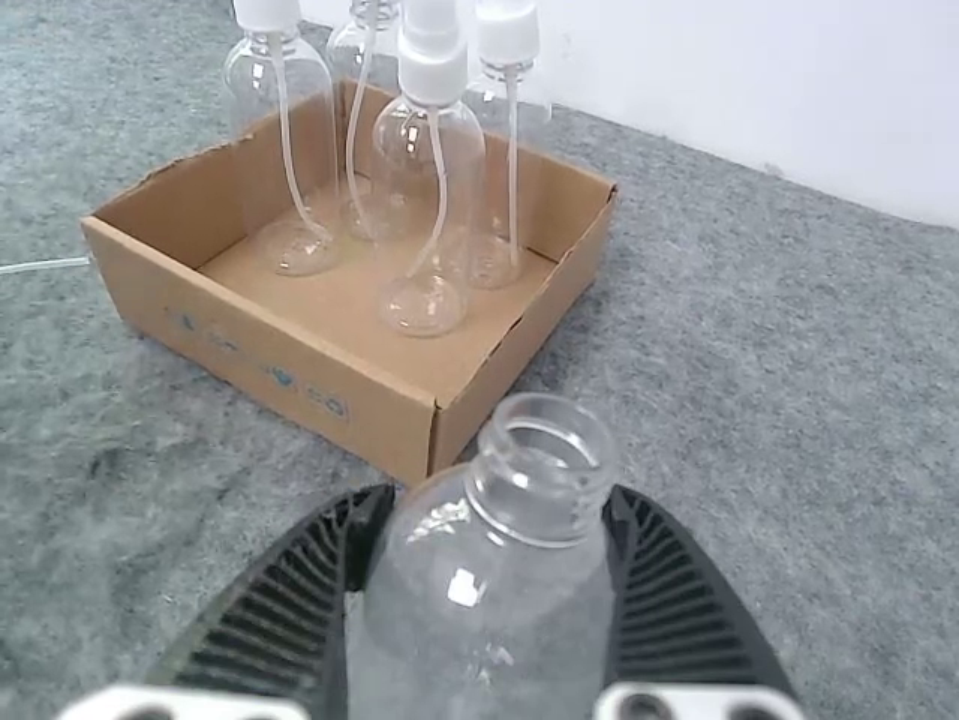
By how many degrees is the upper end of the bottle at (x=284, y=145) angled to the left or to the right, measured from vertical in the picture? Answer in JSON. {"direction": "left", "degrees": 7}
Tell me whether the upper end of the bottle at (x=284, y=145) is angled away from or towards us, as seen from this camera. towards
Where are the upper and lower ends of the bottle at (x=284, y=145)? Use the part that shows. (x=266, y=0) and (x=300, y=274)
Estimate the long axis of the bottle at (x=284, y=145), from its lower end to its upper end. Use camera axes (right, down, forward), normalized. [0.13, -0.58, -0.80]
